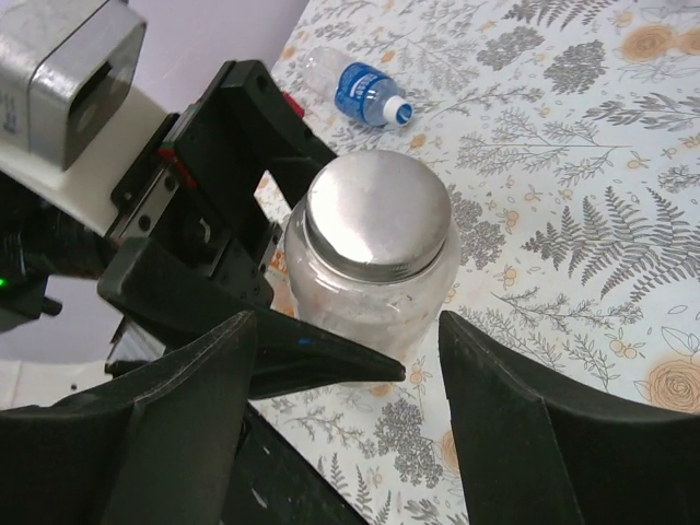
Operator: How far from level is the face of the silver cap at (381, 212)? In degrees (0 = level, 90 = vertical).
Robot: 35 degrees.
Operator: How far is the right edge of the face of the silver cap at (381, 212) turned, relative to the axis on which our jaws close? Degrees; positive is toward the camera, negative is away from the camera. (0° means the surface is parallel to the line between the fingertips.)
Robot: 0
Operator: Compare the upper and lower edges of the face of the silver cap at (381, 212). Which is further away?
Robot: The upper edge.
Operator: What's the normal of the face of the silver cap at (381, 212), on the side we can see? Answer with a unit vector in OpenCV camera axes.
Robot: [0.00, -0.49, -0.87]
